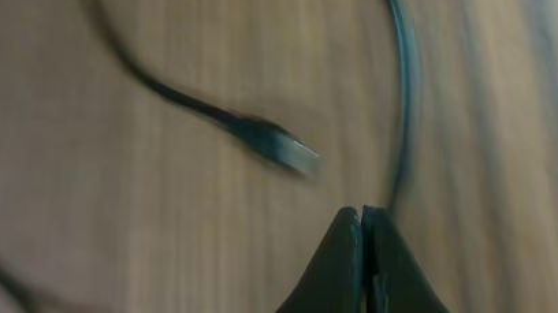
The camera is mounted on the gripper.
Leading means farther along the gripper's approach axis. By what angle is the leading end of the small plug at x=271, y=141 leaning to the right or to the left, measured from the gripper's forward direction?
58° left
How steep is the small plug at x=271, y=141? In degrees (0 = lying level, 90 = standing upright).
0°
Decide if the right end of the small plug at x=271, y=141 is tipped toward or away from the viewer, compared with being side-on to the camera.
toward
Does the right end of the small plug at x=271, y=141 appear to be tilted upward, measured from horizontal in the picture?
no
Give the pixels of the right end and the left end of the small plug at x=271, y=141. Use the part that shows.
x=317, y=166 and x=225, y=117
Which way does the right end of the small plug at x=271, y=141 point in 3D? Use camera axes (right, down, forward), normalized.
(0.75, 0.42, -0.51)
